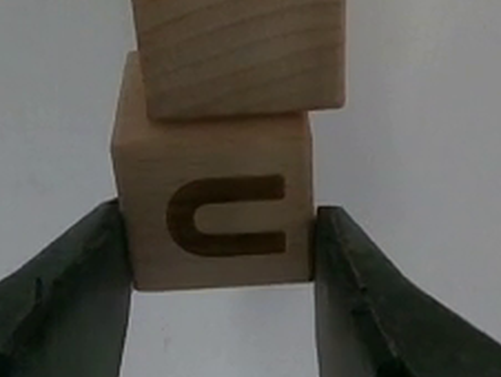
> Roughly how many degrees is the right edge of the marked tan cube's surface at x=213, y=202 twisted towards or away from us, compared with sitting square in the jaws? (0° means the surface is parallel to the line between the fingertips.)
4 degrees away.
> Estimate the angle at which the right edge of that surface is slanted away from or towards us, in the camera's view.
1 degree away.
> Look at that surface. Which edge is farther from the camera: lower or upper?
Lower.
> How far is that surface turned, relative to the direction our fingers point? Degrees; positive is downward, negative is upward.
-18
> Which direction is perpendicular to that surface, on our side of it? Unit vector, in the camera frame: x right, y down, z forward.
x=0.05, y=0.60, z=-0.80
